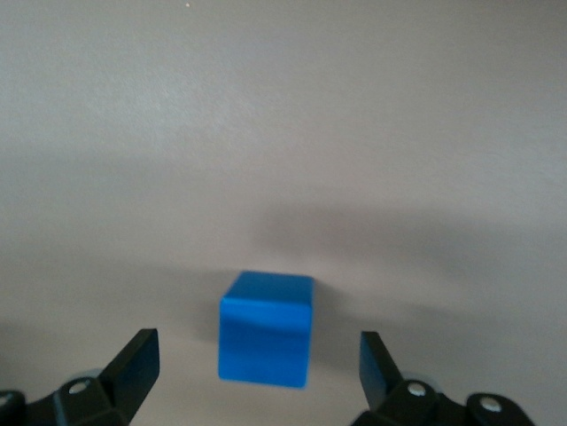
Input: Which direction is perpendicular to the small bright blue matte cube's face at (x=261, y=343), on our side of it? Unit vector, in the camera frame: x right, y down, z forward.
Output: [-0.09, 0.13, -0.99]
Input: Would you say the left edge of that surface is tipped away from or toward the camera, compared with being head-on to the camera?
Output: away
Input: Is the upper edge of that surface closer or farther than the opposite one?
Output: closer
